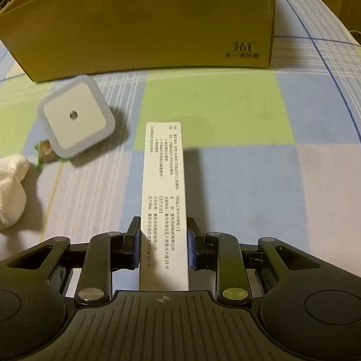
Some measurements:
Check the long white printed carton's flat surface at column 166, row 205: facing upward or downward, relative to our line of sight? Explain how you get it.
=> Normal (right, down, forward): x=0.05, y=-0.46, z=-0.89
Result: upward
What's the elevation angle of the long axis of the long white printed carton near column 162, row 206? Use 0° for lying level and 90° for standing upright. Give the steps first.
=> Ends: upper column 162, row 122; lower column 162, row 291
Axis, lower to upper (right, down, forward): x=-0.04, y=-0.89, z=0.46
Up: x=-0.14, y=-0.42, z=-0.90
Result: 2 deg
